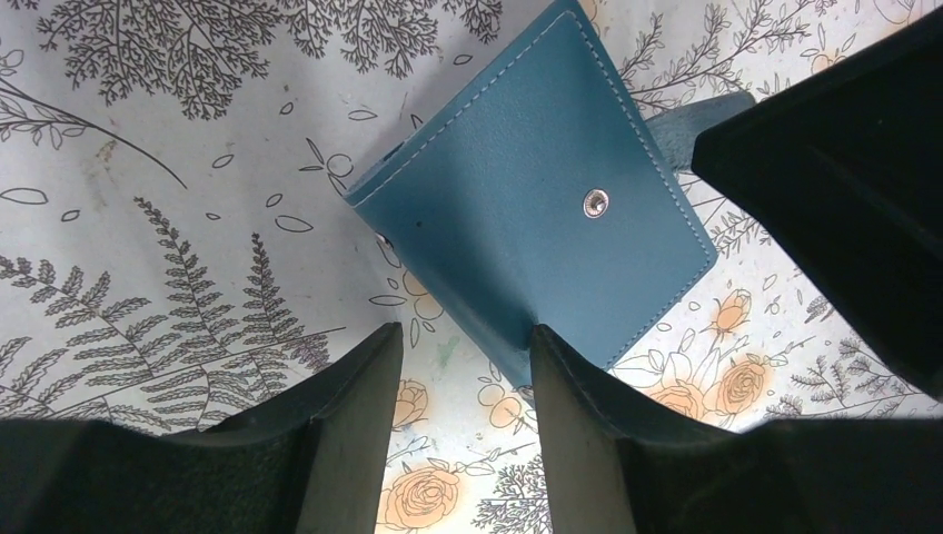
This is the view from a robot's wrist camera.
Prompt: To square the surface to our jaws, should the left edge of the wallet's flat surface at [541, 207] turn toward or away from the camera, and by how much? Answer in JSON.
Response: {"turn": "away", "degrees": 18}

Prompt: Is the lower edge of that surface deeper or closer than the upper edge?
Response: deeper

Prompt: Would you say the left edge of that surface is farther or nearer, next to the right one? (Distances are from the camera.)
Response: nearer

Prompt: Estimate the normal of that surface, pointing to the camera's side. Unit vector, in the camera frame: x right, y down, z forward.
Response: x=0.30, y=0.29, z=-0.91

